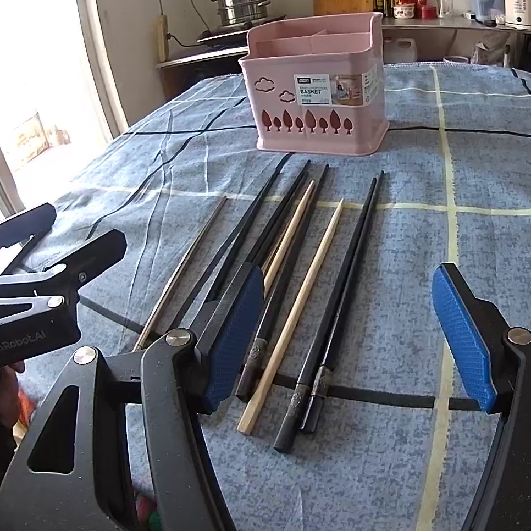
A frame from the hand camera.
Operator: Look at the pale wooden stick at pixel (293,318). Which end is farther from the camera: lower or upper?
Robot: upper
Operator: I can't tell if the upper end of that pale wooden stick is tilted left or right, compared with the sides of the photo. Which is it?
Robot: right
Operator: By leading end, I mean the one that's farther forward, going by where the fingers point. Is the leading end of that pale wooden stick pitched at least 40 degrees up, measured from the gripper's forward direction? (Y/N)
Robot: N
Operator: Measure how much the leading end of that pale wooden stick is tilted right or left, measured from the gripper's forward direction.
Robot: right by 16 degrees
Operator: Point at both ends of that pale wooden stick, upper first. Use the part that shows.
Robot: (343,199) and (243,434)
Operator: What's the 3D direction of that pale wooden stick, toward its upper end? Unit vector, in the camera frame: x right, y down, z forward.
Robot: x=0.41, y=-0.73, z=0.55
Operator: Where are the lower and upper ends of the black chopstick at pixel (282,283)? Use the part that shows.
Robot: (240,400) and (327,165)
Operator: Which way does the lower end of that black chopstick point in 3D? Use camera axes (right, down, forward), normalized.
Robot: x=-0.32, y=0.73, z=-0.61
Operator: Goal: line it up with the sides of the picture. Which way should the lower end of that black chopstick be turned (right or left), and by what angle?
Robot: turn it right by 20 degrees
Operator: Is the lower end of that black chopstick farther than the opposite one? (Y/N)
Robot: N
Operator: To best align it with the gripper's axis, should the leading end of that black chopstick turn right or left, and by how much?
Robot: turn it left by 9 degrees
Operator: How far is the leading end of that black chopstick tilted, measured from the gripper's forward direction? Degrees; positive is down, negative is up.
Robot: -19
